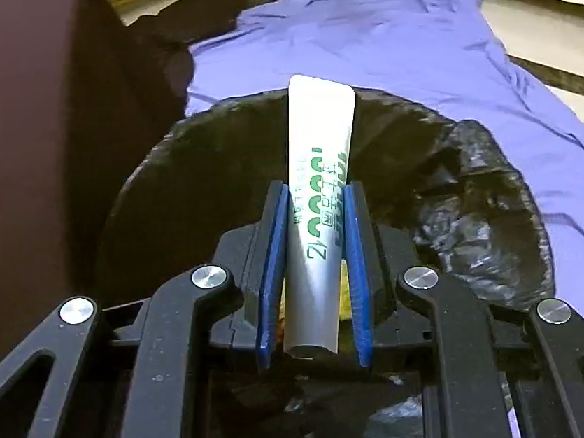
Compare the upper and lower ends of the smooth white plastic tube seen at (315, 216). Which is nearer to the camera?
The lower end

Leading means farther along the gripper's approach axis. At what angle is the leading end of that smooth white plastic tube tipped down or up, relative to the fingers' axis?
Up by 35 degrees

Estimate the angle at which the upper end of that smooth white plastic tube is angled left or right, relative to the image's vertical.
Right by 3 degrees

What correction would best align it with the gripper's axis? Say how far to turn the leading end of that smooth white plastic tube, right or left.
Turn it left by 3 degrees

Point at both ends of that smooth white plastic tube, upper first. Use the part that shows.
(322, 76) and (307, 356)

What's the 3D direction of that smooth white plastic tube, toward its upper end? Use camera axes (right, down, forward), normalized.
(0.08, -0.92, 0.38)

